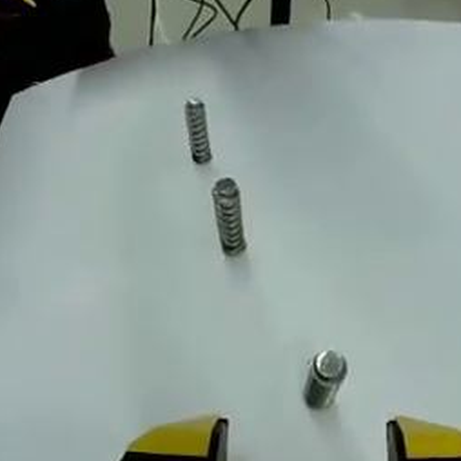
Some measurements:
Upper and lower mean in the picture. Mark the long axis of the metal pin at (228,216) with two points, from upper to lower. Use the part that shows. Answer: (223,178) and (234,254)
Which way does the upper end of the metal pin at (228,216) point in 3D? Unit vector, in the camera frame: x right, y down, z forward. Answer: [-0.10, -0.64, -0.76]
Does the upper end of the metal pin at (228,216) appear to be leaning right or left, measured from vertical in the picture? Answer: Left.
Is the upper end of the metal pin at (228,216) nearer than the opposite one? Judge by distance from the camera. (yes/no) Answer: Yes.
